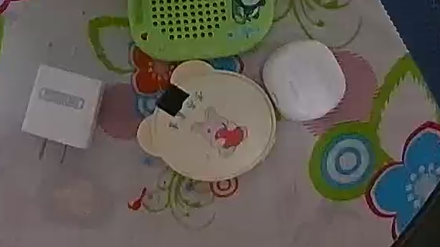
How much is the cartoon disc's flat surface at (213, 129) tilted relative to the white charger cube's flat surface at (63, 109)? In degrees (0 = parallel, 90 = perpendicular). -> 1 degree
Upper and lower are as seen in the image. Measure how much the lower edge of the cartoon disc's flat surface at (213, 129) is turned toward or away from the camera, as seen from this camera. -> 7 degrees away
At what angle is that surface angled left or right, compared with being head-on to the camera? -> 6 degrees right
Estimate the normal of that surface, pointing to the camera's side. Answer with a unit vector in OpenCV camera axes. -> (0.11, 0.10, -0.99)
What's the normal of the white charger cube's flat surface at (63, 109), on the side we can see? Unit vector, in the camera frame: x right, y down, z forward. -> (0.11, 0.09, -0.99)
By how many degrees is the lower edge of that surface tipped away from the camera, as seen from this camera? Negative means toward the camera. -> 4
